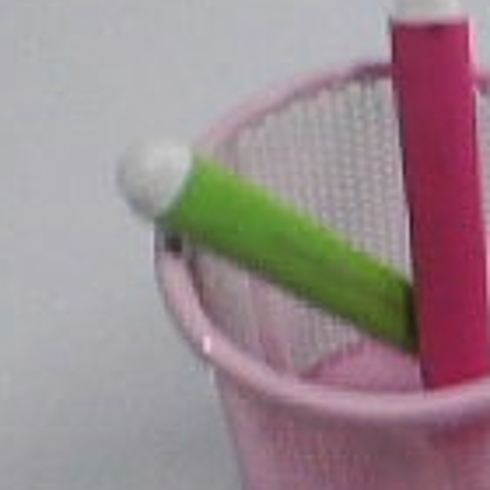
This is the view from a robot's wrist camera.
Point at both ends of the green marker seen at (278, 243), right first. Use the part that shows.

(426, 328) and (124, 154)

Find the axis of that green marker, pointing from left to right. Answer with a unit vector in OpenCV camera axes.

[0.64, 0.37, 0.68]

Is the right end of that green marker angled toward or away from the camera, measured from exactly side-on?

away

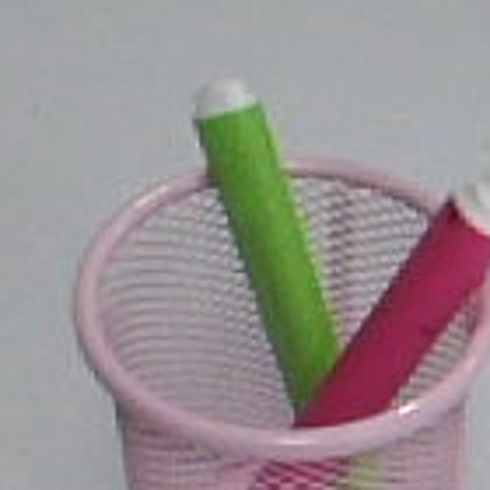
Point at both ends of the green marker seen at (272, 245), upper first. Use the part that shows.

(216, 81) and (325, 399)

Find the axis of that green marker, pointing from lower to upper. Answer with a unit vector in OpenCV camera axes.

[-0.32, -0.92, -0.21]

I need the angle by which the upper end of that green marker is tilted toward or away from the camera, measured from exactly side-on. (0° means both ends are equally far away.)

toward by 13 degrees

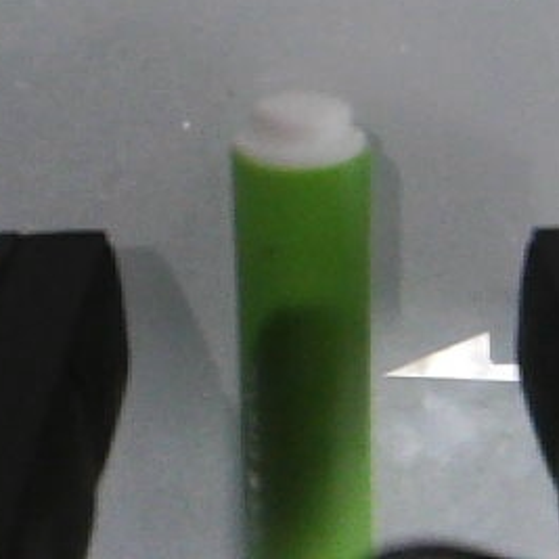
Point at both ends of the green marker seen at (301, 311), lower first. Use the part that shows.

(302, 558) and (301, 93)

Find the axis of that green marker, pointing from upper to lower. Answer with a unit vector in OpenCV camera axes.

[0.01, 0.90, 0.44]

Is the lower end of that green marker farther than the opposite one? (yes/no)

yes

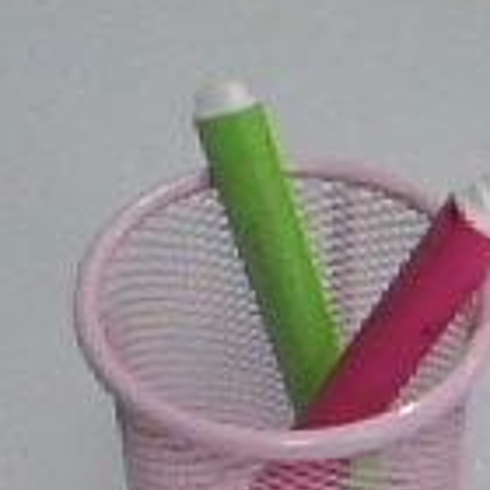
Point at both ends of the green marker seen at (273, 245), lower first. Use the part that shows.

(325, 400) and (218, 82)

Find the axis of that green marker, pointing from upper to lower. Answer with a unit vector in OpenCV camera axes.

[0.30, 0.87, 0.40]

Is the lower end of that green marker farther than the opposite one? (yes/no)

yes

